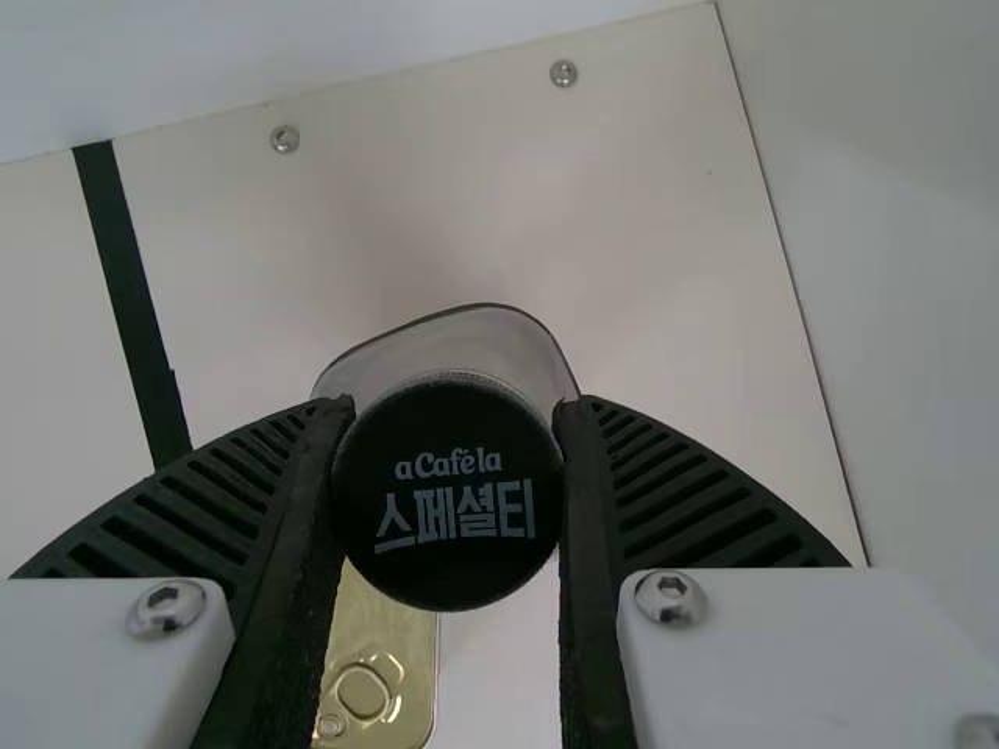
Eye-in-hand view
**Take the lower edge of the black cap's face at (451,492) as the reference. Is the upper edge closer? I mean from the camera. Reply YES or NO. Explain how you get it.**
Normal (right, down, forward): (0.01, 0.09, -1.00)
Result: YES

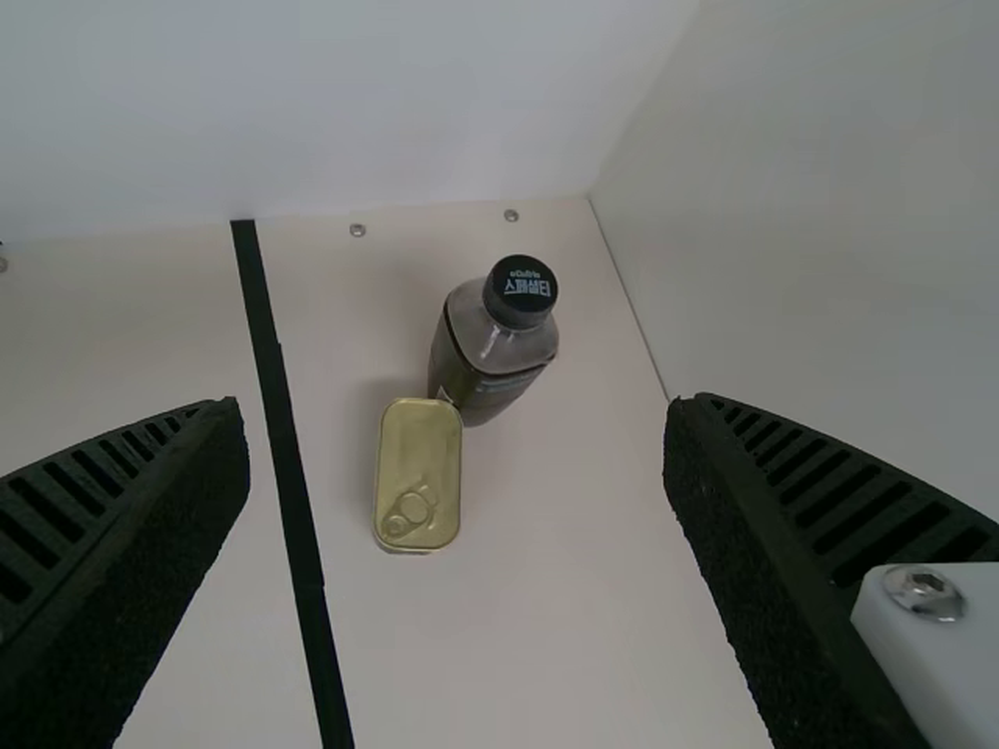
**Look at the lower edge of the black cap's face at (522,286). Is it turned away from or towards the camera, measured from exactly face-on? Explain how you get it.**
Normal (right, down, forward): (0.28, -0.36, -0.89)
Result: Towards

